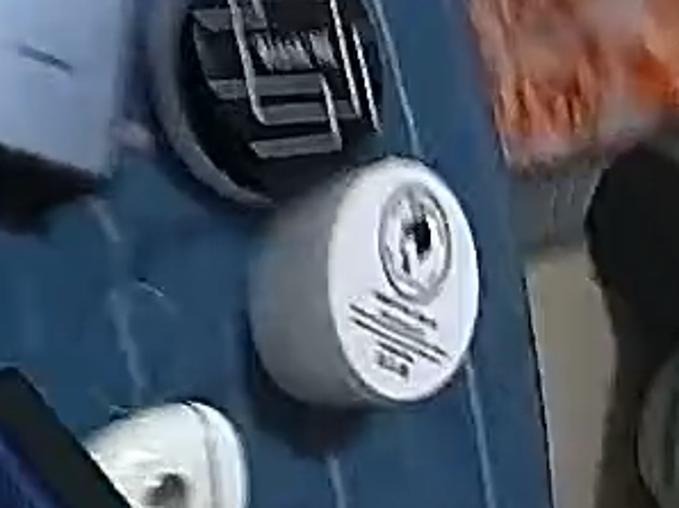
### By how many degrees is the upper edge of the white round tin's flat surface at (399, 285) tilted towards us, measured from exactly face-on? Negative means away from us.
-9

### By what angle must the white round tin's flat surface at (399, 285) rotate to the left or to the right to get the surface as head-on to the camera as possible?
turn it 44 degrees to the left

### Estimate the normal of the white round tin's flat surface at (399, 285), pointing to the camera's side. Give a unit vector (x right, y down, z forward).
(0.66, -0.14, -0.74)

